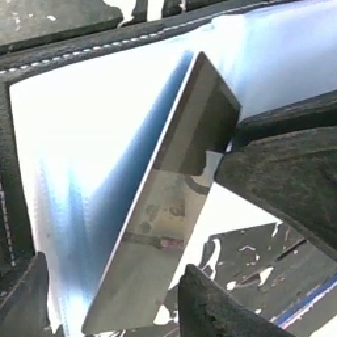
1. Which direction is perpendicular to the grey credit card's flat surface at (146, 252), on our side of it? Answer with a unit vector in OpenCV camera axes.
[0.58, 0.46, -0.68]
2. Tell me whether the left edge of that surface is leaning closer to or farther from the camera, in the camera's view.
closer
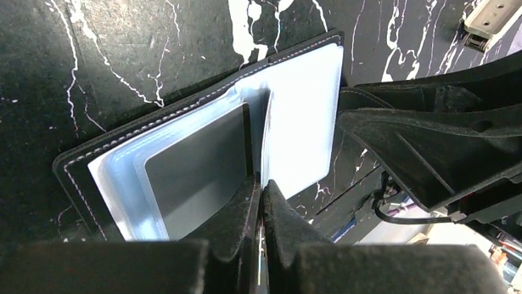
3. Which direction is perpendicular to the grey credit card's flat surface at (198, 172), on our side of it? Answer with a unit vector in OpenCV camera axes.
[0.66, 0.44, -0.62]
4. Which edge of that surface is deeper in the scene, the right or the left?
right
